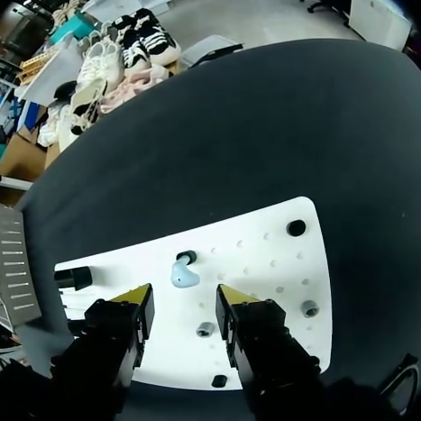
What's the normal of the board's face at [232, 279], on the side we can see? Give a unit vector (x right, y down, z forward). x=-0.24, y=-0.09, z=-0.97
